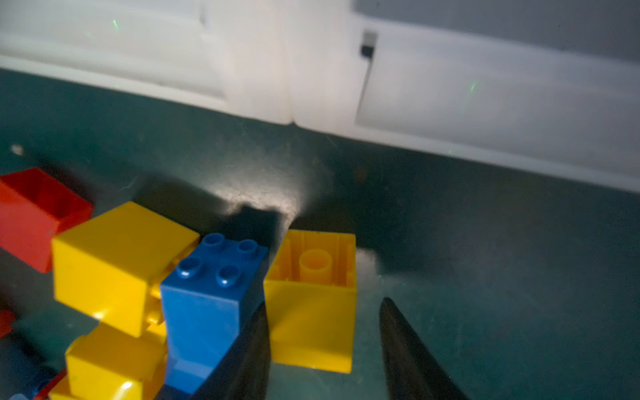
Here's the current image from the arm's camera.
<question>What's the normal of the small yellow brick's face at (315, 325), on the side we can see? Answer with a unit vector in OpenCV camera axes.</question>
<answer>x=-0.07, y=0.30, z=-0.95</answer>
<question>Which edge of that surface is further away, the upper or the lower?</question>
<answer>The lower edge.</answer>
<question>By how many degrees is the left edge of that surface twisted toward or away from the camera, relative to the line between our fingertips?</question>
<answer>Away from the camera by 4 deg.</answer>
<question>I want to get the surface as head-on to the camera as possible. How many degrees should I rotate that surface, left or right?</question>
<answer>Turn it right by 7 deg.</answer>
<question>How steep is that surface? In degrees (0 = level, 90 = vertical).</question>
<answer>7 deg.</answer>
